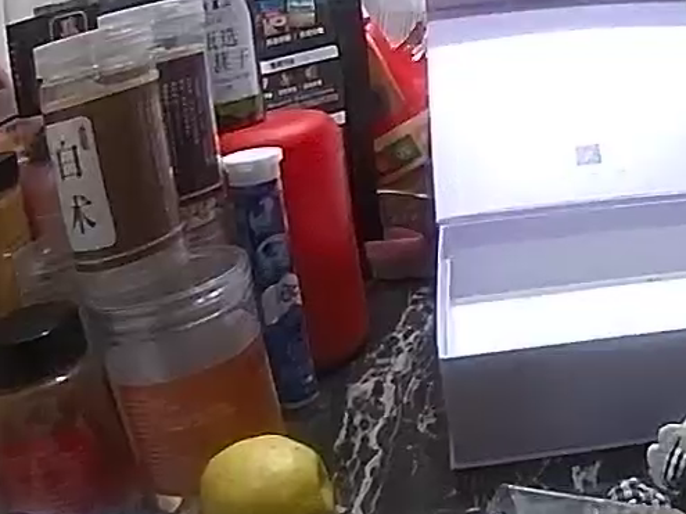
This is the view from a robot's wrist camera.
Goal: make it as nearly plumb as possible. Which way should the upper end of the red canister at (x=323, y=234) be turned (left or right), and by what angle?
Turn it 1 deg left.
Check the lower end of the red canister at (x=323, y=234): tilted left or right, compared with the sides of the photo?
Right.
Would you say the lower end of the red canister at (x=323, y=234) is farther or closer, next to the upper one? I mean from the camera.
Farther.
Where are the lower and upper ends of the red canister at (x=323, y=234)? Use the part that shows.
(x=344, y=364) and (x=307, y=104)
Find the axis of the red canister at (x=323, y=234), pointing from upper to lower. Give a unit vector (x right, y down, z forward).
(0.16, 0.96, 0.22)
